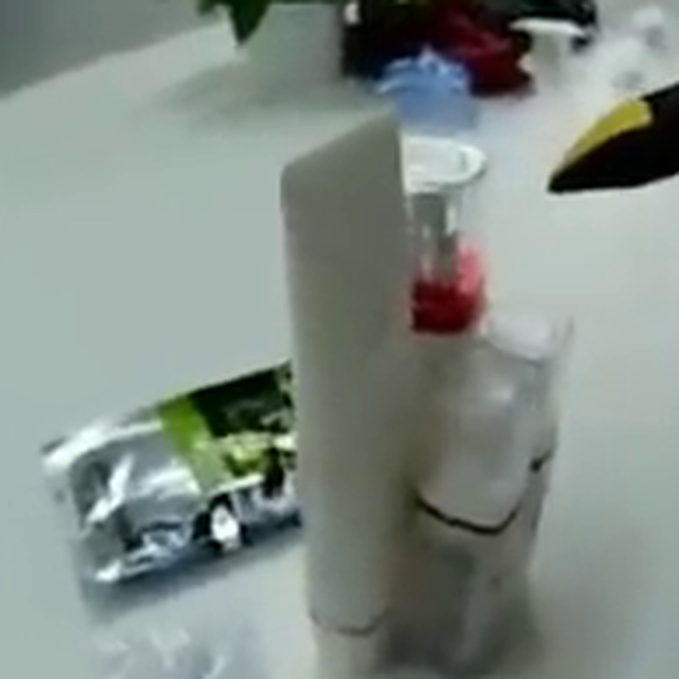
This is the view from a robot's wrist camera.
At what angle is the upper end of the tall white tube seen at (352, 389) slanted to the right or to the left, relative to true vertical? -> 0°
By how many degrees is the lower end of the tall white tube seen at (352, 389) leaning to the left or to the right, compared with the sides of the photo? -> right by 1°
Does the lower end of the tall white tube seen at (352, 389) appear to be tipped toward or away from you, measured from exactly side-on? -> away
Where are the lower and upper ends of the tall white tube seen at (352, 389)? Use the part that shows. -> (351, 666) and (342, 114)
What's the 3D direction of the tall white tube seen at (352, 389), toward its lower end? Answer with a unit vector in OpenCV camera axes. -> [0.02, 0.87, 0.50]
